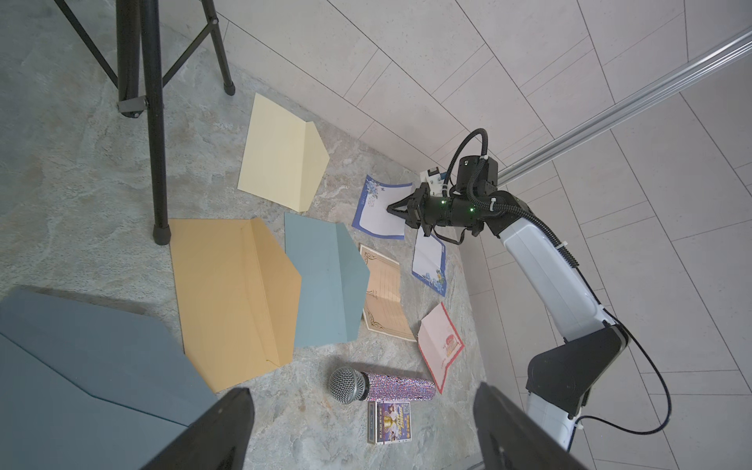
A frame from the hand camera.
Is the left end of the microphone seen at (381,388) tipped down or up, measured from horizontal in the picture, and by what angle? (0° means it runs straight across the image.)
4° up
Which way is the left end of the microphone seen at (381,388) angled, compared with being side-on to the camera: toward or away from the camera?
toward
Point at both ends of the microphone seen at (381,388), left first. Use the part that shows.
(327,384) and (436,391)
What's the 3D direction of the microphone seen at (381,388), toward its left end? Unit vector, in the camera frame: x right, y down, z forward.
x=-0.74, y=-0.35, z=-0.58
